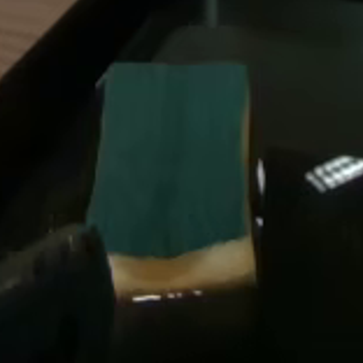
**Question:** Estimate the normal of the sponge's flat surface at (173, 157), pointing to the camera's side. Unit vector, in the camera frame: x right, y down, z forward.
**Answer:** (-0.05, -0.64, -0.76)

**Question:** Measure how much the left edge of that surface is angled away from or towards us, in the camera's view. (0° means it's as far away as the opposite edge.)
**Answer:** 4° away

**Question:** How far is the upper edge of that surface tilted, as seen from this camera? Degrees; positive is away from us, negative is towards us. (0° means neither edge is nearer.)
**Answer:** 42

